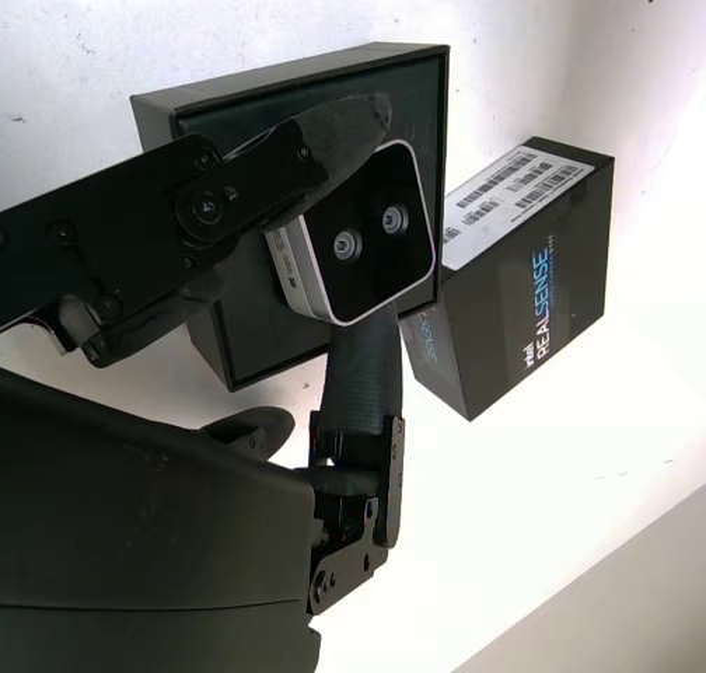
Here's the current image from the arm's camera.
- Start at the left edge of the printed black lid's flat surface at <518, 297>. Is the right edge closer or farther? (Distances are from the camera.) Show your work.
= Normal (right, down, forward): (0.57, 0.47, -0.67)
Result: farther
